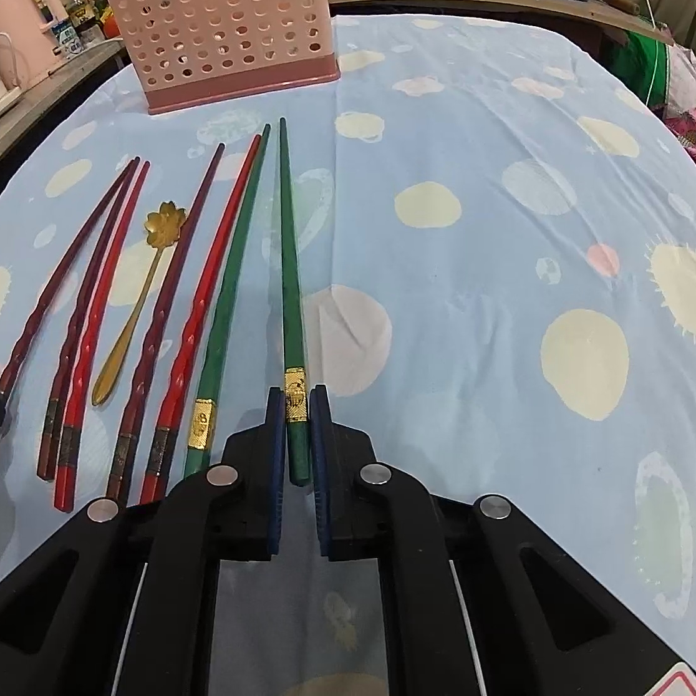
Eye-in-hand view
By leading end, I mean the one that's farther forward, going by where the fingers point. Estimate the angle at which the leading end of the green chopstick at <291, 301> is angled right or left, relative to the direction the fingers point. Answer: 3 degrees left
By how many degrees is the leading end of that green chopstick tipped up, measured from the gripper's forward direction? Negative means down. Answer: 35
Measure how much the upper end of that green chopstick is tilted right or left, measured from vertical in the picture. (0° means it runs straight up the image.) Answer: 3 degrees left
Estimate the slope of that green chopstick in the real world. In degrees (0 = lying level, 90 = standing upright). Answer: 4 degrees
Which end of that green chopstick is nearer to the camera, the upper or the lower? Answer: the lower end
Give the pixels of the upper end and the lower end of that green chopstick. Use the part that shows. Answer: <282, 117> and <301, 486>
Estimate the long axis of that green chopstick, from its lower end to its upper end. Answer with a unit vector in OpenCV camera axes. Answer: [-0.12, -0.83, 0.54]
